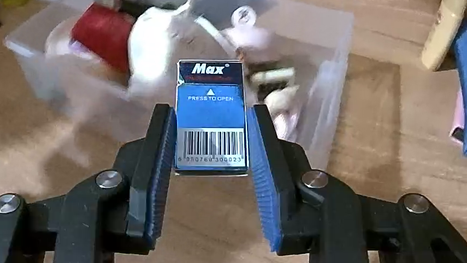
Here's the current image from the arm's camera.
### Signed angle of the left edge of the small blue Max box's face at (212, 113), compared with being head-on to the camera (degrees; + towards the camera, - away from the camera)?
1

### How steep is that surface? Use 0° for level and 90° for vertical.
12°.

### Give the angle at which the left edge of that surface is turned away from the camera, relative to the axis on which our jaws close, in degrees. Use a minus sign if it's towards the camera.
0

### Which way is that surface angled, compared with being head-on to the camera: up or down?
Up.

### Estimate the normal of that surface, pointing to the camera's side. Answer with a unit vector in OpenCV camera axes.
[0.07, -0.44, -0.90]

